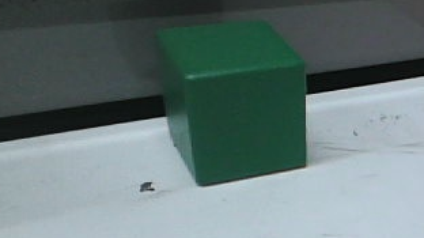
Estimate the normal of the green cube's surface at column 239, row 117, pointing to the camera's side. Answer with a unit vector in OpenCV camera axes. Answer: (0.24, 0.43, -0.87)
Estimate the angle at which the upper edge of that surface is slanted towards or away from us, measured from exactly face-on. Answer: 26° towards.
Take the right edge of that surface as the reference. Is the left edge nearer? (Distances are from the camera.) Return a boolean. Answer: True
